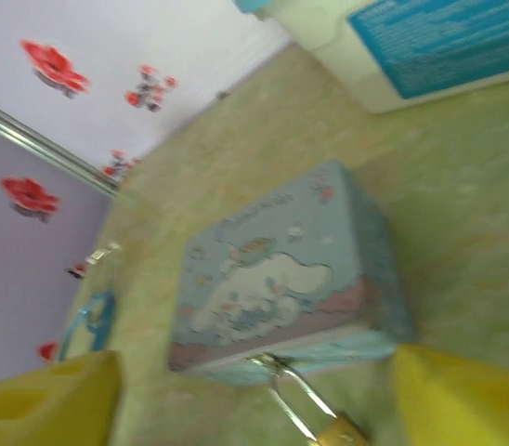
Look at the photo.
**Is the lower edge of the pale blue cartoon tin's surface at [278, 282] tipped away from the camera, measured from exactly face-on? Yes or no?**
No

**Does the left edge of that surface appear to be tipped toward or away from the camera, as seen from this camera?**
Away from the camera

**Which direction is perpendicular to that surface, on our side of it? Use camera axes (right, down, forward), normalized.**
(-0.66, -0.45, -0.60)

